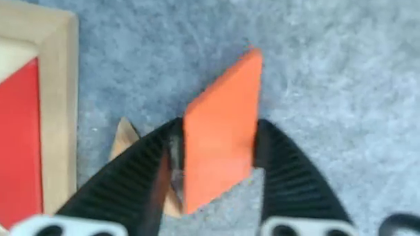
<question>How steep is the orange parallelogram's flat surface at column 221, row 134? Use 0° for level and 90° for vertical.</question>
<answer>9 deg</answer>
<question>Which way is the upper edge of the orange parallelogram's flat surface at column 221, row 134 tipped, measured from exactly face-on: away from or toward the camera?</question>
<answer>Toward the camera</answer>
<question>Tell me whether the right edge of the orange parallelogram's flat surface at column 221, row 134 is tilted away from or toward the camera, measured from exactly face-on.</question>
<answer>Away from the camera</answer>
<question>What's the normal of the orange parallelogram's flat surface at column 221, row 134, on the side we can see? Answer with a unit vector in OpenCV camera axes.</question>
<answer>x=0.10, y=0.60, z=-0.79</answer>
